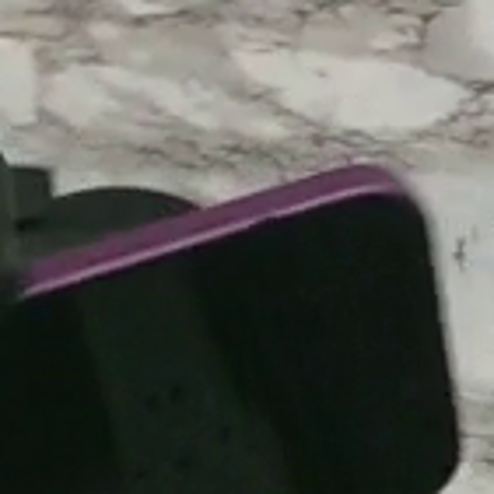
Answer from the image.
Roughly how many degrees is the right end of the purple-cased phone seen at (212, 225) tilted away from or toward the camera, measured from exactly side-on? 4° away.
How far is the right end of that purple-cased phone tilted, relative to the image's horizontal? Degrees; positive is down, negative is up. -17
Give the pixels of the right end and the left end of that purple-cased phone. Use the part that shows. (402, 165) and (15, 286)
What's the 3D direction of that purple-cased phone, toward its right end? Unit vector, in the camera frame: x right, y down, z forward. [0.95, -0.30, 0.09]
